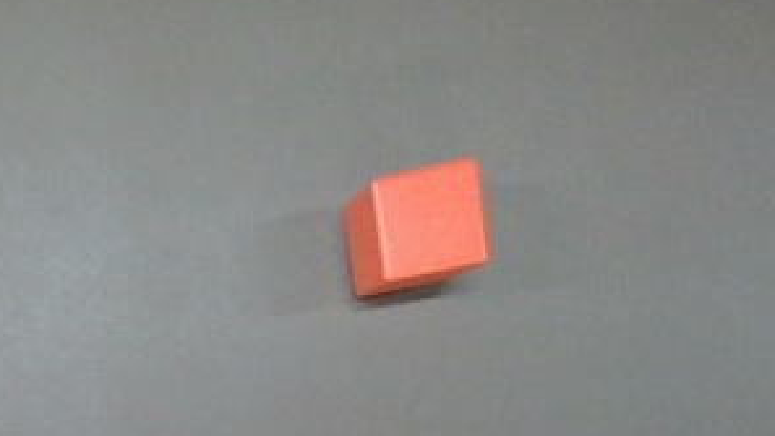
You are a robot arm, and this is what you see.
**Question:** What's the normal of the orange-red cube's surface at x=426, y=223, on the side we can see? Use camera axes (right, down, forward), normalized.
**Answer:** (0.23, -0.15, -0.96)

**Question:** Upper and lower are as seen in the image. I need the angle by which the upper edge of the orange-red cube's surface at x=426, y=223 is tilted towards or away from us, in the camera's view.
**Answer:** away from us by 8 degrees

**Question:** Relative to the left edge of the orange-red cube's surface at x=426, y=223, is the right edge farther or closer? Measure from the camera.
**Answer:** farther

